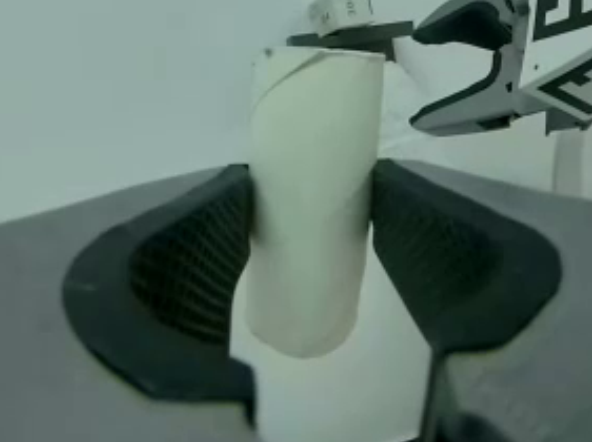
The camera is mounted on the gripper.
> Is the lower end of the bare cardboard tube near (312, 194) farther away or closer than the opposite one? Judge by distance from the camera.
Farther away.
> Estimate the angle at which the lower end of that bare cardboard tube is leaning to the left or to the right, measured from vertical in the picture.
5 deg to the left.
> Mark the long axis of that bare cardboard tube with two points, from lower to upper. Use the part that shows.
(297, 357) and (323, 49)
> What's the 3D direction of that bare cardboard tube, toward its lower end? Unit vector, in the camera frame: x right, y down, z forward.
(-0.06, 0.85, 0.52)
